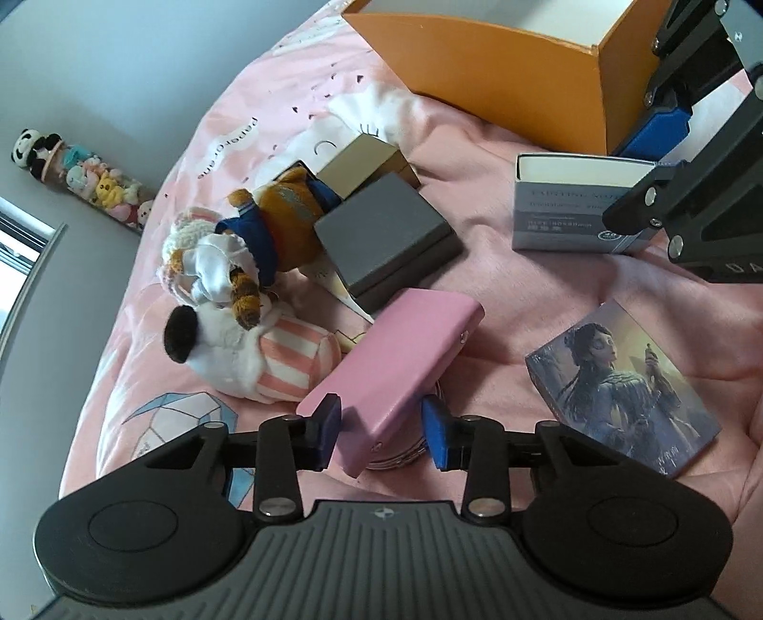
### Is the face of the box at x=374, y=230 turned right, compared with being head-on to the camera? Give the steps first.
Normal (right, down, forward): (-0.38, -0.43, -0.82)
Result: No.

